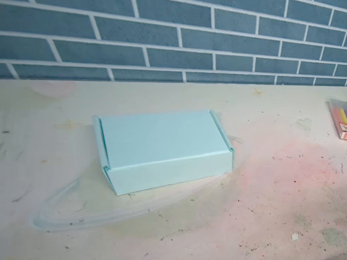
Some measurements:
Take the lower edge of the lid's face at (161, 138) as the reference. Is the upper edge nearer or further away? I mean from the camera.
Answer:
Further away
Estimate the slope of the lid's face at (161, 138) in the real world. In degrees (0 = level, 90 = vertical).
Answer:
0 deg
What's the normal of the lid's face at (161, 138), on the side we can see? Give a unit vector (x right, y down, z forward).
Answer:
(-0.08, -0.79, -0.60)
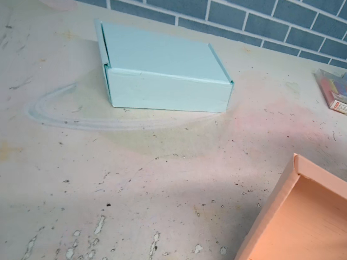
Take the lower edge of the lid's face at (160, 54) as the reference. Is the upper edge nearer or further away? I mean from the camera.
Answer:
Further away
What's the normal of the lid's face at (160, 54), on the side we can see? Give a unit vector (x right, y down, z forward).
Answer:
(0.11, -0.78, -0.62)
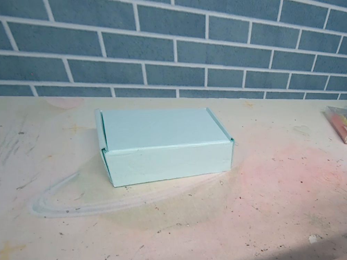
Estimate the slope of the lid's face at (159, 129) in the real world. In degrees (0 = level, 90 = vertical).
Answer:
0 deg
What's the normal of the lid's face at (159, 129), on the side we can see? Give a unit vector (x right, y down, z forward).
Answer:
(-0.02, -0.91, -0.42)
